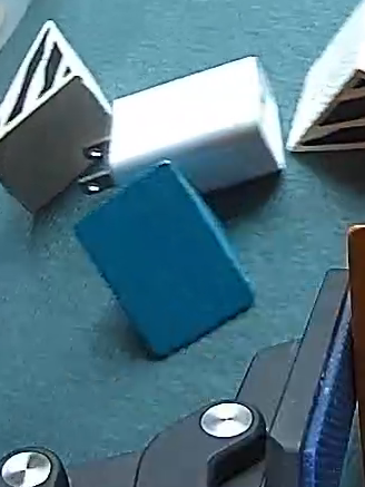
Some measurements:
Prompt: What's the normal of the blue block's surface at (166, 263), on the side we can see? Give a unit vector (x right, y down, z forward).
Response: x=-0.15, y=0.19, z=-0.97

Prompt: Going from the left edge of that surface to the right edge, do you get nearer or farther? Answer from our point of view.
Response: Nearer.

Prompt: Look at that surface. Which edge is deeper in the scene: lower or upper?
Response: The lower edge.

